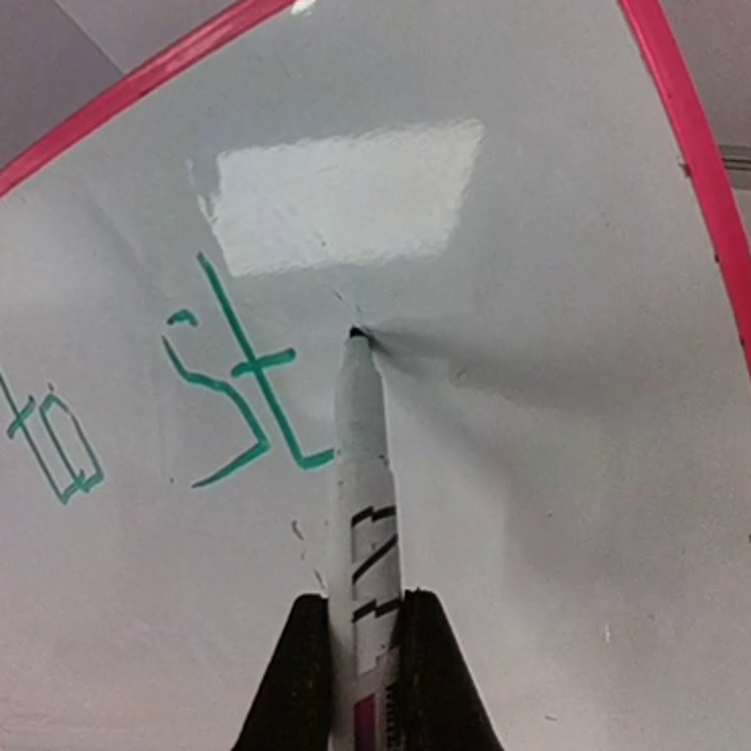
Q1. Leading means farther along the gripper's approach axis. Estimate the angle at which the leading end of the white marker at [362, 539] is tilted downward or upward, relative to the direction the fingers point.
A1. 6° up

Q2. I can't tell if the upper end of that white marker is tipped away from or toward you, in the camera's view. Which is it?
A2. away

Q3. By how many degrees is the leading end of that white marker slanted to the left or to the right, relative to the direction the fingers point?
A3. 1° left

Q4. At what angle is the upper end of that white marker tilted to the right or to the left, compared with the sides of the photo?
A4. 1° left

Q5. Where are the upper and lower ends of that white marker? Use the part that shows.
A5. [360, 328] and [366, 750]

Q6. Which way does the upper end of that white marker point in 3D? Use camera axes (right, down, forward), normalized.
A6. x=-0.02, y=-0.65, z=0.76

